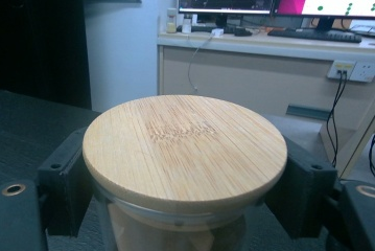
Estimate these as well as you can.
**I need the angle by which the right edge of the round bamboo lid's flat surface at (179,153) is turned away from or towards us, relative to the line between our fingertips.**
0°

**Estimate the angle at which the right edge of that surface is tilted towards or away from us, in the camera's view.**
7° away from us

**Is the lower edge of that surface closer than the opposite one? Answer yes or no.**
yes

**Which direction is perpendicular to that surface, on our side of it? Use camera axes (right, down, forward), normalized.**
x=0.09, y=-0.86, z=-0.51

